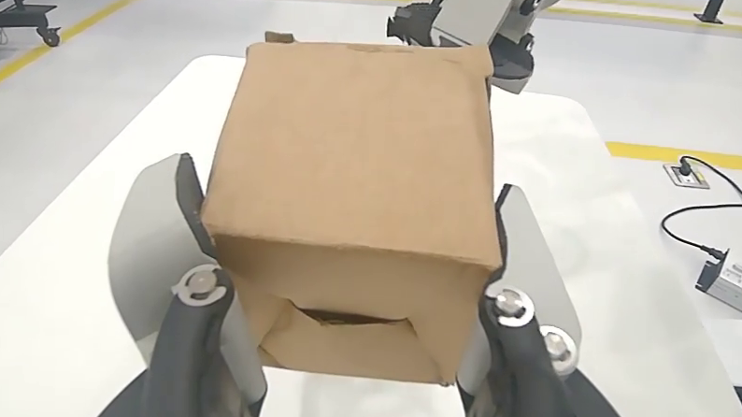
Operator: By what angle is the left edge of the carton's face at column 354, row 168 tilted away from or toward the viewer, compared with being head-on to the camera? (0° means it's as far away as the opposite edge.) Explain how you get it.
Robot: Normal (right, down, forward): [0.06, -0.62, -0.78]
Result: Toward the viewer by 2°
